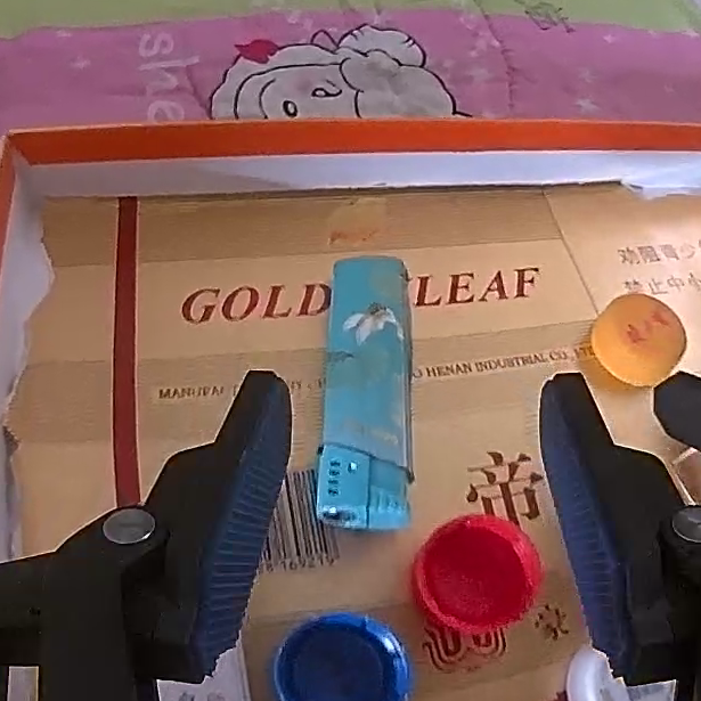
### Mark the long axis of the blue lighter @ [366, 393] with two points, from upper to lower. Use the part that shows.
[374, 256] and [360, 529]

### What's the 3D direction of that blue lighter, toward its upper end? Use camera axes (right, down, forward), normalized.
(0.06, -0.82, 0.57)

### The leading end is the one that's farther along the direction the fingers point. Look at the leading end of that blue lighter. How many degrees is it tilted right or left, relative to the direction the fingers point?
0°

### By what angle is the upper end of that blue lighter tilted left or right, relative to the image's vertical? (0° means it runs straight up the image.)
Right by 3°

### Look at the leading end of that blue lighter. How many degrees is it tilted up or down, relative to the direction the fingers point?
Up by 28°

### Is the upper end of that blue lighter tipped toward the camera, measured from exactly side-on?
Nope

